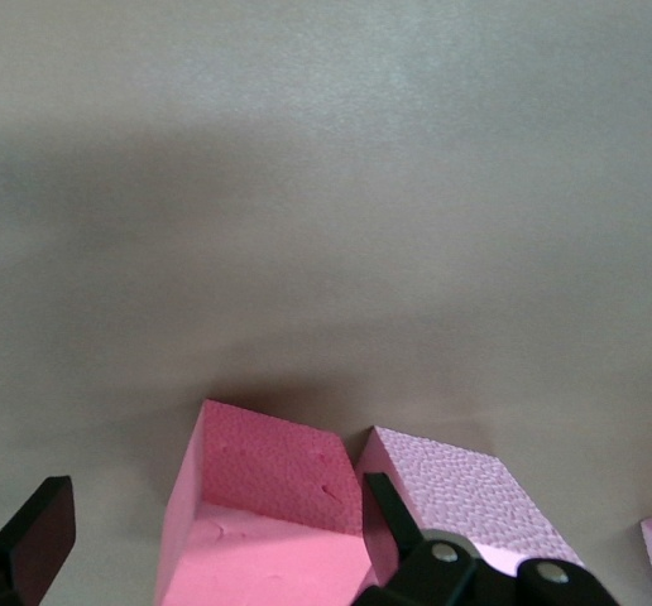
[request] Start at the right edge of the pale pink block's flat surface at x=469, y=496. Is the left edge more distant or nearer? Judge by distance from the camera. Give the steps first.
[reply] Normal (right, down, forward): [0.34, -0.90, -0.26]
Result: nearer
